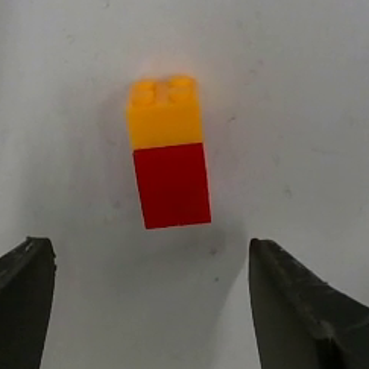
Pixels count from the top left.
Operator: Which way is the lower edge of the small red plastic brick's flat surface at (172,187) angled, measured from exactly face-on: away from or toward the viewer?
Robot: away from the viewer
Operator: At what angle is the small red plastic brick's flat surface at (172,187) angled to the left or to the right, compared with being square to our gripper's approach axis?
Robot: 0 deg
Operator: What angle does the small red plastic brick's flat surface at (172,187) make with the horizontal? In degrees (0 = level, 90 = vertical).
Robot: 3 deg
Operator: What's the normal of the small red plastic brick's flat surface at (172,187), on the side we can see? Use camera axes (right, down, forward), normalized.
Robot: [0.02, 0.48, -0.88]
